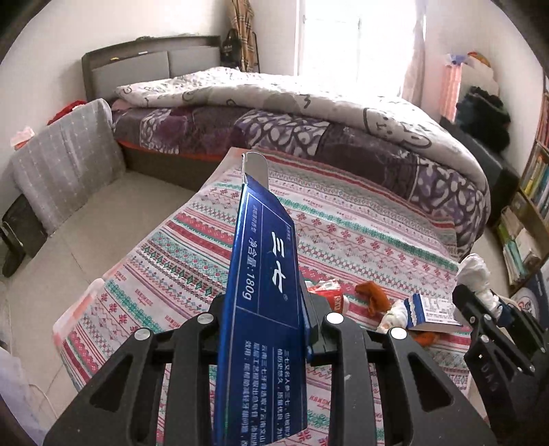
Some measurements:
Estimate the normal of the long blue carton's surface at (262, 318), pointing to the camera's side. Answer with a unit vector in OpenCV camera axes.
(0.73, -0.50, -0.46)
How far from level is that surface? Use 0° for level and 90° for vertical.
45 deg
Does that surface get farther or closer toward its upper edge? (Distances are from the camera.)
farther
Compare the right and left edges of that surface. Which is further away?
right
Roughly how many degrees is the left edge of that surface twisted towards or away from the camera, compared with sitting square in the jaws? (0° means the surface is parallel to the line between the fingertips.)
towards by 45 deg
